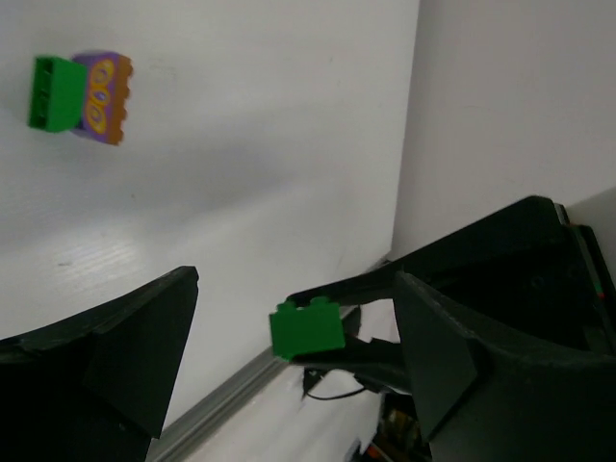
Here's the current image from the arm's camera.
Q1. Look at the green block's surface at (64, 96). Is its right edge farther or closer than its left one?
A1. farther

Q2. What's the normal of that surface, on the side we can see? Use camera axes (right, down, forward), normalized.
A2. (0.80, 0.26, -0.55)

